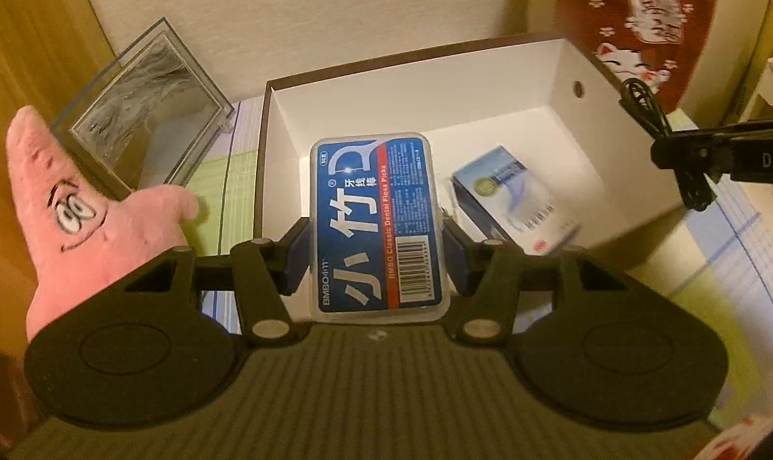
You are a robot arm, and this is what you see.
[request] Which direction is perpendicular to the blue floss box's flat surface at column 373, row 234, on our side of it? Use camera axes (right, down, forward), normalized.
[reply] (-0.02, -0.29, -0.96)
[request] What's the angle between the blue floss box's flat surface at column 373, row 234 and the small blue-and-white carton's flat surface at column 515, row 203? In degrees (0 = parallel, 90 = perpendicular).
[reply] 13°.
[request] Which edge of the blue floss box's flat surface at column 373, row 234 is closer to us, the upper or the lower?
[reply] Lower.
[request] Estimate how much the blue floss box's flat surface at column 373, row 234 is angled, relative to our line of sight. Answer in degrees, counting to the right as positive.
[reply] -3
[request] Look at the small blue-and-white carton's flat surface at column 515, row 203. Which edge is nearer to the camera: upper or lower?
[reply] Lower.
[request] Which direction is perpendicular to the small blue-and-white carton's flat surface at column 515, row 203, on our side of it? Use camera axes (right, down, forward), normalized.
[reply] (-0.10, -0.49, -0.86)
